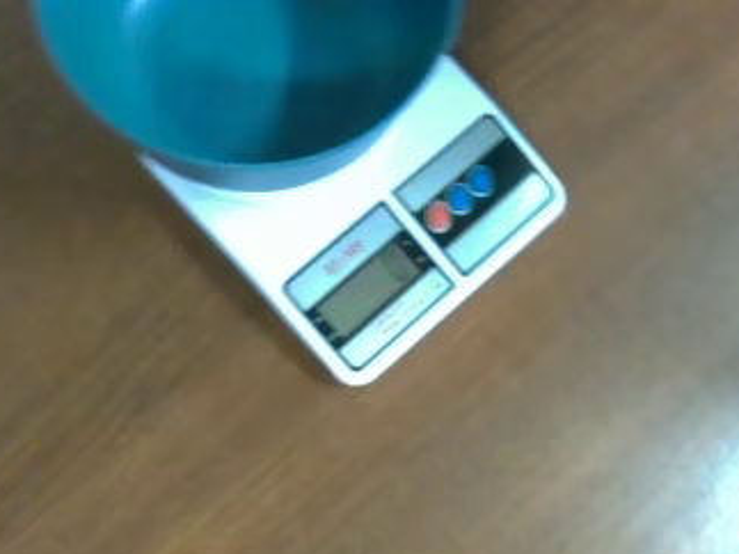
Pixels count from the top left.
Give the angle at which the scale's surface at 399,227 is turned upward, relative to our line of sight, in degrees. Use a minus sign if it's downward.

17

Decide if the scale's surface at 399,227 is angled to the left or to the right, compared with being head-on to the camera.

right

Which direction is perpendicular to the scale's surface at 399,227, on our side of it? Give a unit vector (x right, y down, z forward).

(0.17, -0.23, -0.96)

